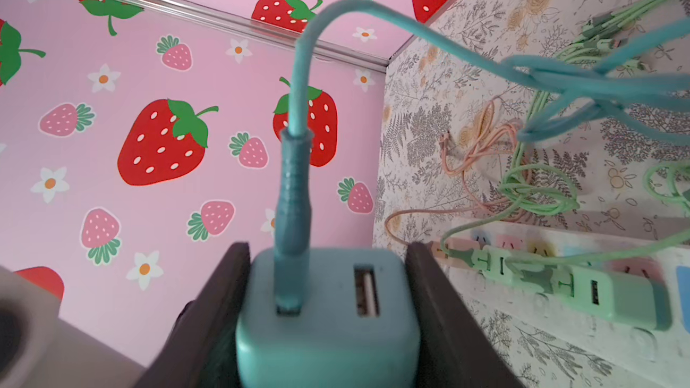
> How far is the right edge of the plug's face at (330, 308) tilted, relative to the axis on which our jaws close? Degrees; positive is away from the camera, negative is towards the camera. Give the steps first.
Normal (right, down, forward): (0.04, -0.74, -0.67)
Line between the fingertips: (1.00, -0.01, 0.05)
Result: 1
